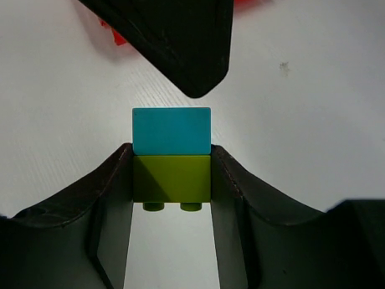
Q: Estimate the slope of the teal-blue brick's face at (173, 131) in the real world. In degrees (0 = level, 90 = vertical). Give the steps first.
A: Normal (right, down, forward): (0.06, 0.02, -1.00)
Up: (0.13, -0.34, -0.93)
Result: 22 degrees
